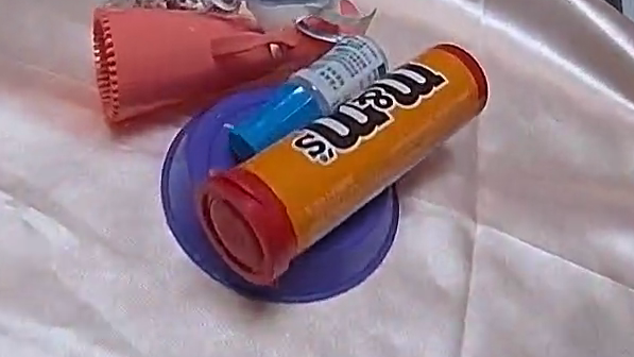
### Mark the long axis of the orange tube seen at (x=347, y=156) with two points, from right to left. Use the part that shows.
(x=477, y=61) and (x=216, y=250)

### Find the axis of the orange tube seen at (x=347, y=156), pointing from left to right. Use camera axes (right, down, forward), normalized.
[0.70, -0.51, 0.51]

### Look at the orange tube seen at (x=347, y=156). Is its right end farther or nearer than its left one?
Farther.

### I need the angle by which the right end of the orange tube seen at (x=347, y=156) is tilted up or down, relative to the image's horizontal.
36 degrees up.

